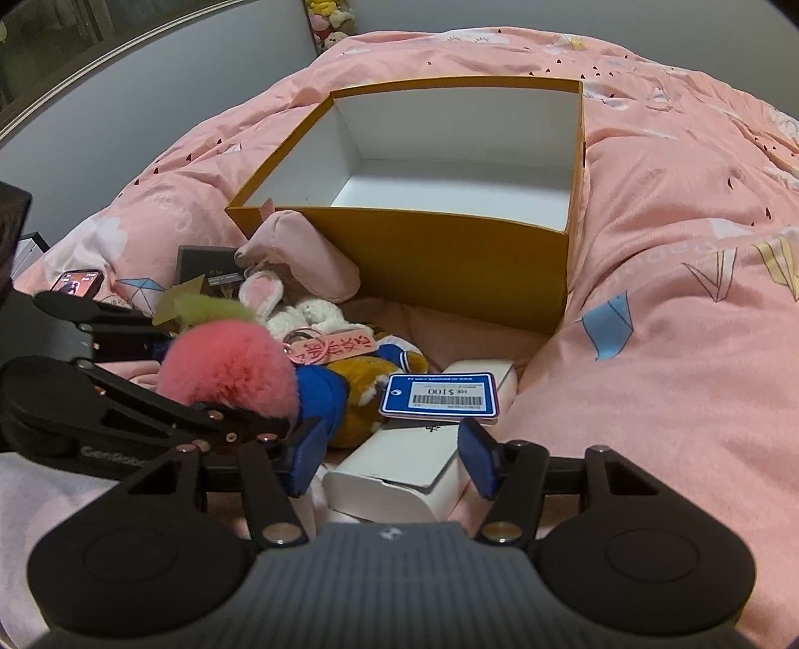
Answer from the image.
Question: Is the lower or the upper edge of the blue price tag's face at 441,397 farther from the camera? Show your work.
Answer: Normal (right, down, forward): x=-0.05, y=-0.88, z=-0.46
Result: upper

